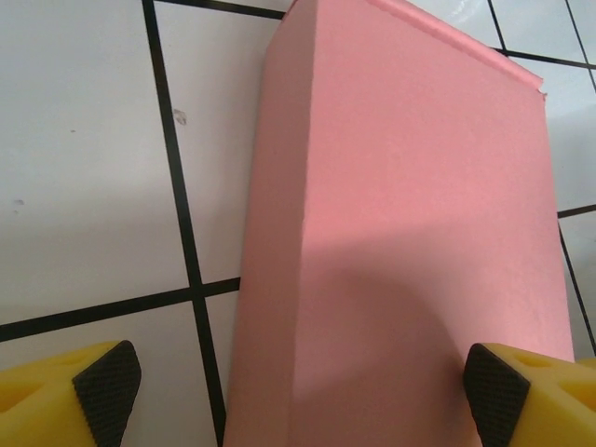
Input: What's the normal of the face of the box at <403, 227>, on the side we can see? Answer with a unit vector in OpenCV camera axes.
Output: x=0.45, y=-0.20, z=-0.87
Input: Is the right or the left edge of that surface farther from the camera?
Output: Right.
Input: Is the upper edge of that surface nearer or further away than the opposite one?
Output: Further away.
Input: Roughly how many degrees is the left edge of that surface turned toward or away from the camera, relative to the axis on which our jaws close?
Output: Toward by 27°.
